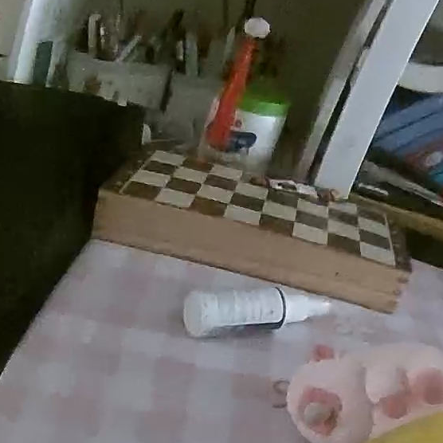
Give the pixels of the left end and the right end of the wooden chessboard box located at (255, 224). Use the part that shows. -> (102, 185) and (409, 272)
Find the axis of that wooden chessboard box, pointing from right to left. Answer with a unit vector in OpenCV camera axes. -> [-0.95, -0.29, 0.09]
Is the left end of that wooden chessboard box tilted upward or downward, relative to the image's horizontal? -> Upward.
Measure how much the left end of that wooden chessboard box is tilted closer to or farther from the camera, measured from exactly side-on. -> Farther from the camera by 2°.
